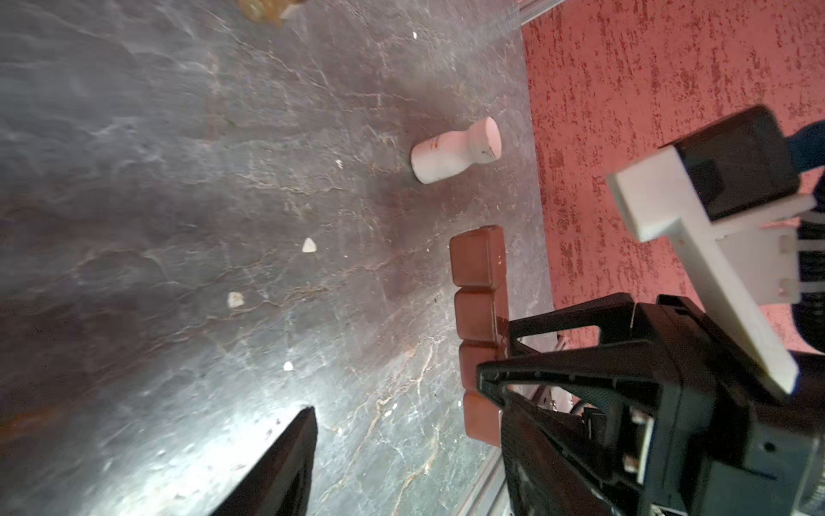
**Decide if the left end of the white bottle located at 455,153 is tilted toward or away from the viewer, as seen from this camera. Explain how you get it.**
Ends: left 413,169; right 500,135
Axis, right to left (right, down, forward): [-0.81, 0.13, 0.58]
Result: Away.

